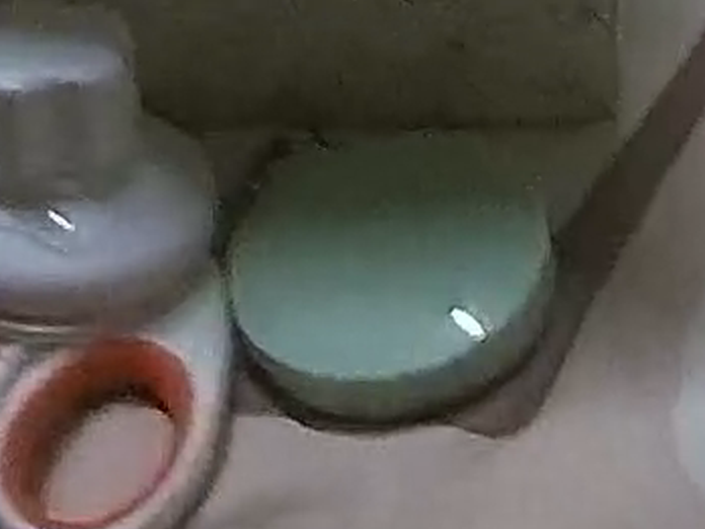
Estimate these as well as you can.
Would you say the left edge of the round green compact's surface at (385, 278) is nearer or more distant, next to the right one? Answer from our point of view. More distant.
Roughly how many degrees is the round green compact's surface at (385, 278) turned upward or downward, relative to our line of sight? 39° up.
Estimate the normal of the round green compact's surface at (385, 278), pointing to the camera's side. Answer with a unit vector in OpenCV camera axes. [-0.19, -0.63, -0.75]
